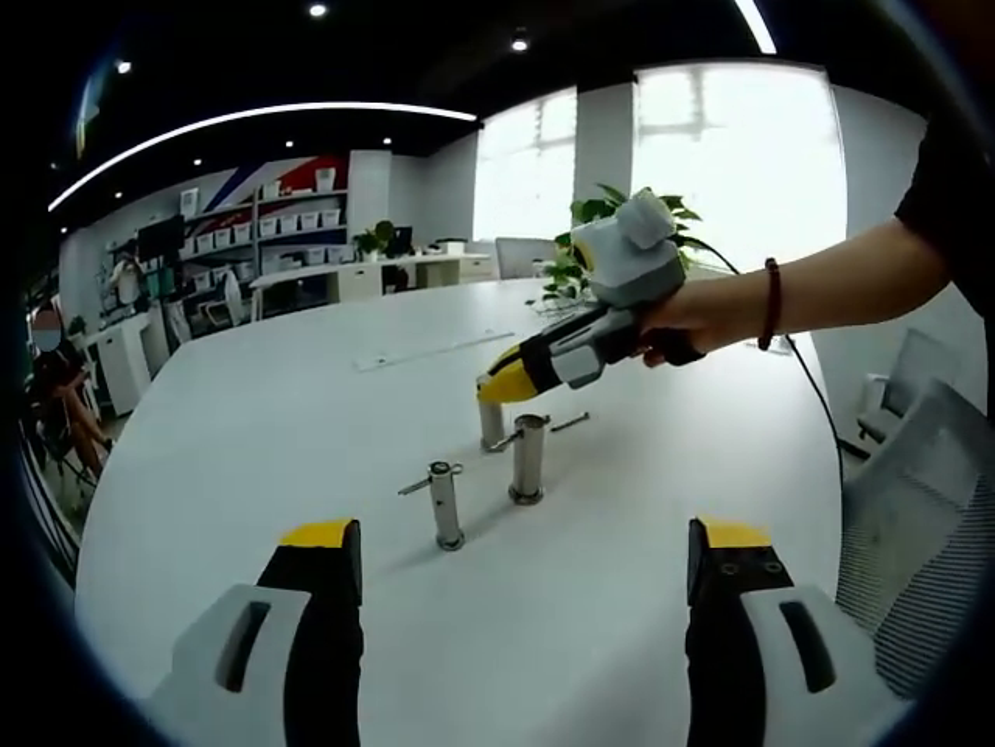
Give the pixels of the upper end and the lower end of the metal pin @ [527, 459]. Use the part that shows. [531, 415] and [524, 504]
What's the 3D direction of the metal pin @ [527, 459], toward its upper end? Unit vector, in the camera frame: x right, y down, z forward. x=0.02, y=-0.91, z=-0.40
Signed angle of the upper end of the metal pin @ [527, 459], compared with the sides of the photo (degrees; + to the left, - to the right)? -5
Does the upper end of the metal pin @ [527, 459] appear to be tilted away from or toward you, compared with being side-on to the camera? Toward me.
